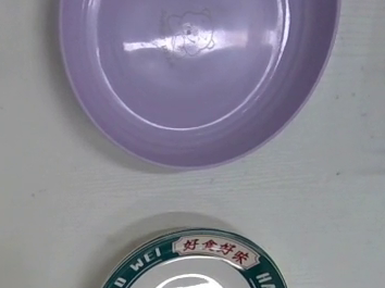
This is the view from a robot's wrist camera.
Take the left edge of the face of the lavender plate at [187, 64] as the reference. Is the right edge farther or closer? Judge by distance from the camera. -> farther
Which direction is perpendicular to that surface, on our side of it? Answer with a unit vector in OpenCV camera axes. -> (0.37, 0.02, -0.93)
